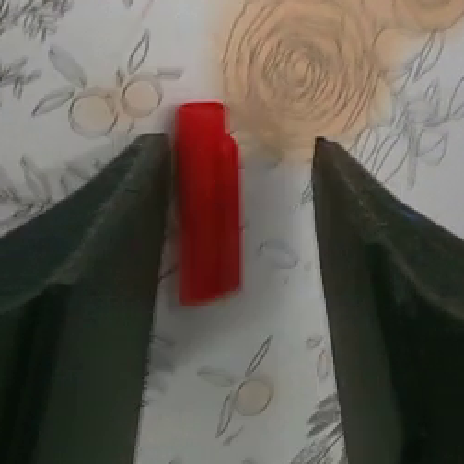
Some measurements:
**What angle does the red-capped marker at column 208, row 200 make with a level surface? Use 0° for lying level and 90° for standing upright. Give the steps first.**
Ends: lower column 213, row 302; upper column 203, row 103
Axis, upper to lower (right, down, forward): (0.05, 0.96, 0.27)
Up: (0.37, 0.29, -0.88)
Result: 3°.

